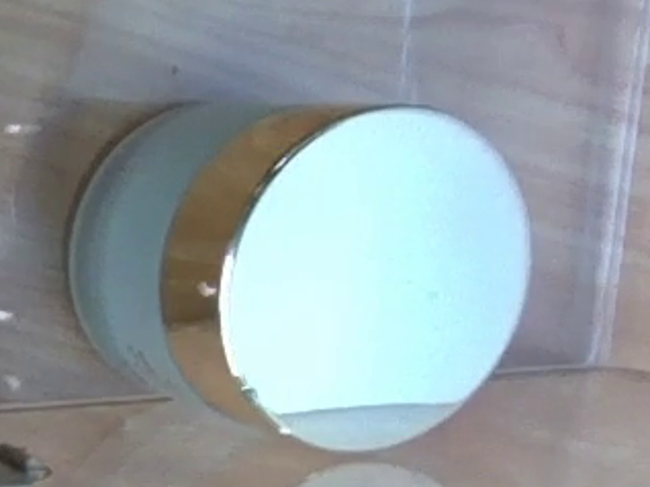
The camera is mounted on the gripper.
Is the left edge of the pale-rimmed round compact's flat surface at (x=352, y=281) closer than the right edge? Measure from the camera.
yes
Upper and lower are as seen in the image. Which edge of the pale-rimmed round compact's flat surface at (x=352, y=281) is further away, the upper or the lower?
lower
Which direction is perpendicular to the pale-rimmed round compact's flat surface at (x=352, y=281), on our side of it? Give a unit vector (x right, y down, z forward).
x=0.61, y=0.09, z=-0.79
